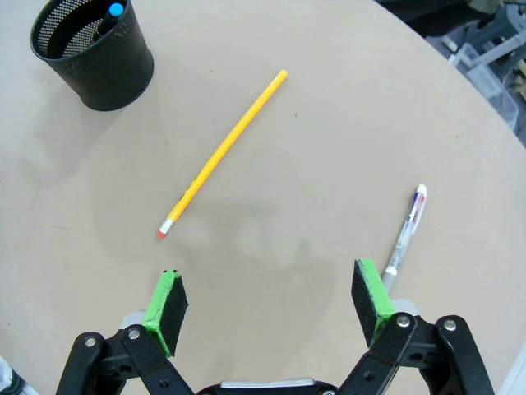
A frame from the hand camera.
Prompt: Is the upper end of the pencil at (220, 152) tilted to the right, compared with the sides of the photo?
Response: yes

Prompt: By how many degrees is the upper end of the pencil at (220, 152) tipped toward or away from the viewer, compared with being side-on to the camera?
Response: 14° away

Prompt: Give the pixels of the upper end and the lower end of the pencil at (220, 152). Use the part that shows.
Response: (286, 70) and (158, 237)

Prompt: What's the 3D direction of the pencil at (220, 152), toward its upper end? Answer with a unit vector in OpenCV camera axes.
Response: x=0.56, y=-0.81, z=0.18

